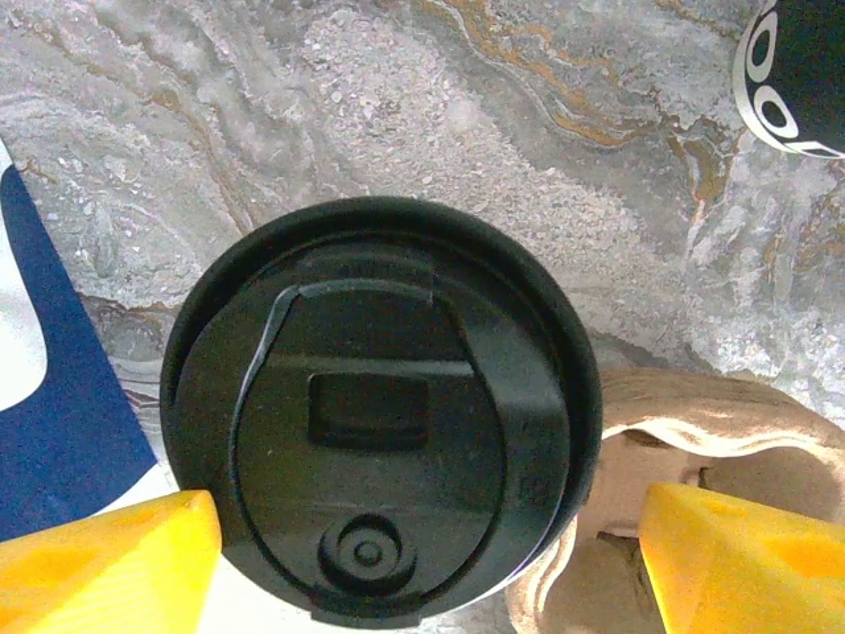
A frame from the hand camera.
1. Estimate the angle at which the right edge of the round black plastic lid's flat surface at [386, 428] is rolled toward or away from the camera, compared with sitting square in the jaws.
Toward by 2 degrees
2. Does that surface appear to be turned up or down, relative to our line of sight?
Down
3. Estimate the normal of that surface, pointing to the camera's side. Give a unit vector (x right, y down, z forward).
x=-0.05, y=0.20, z=-0.98
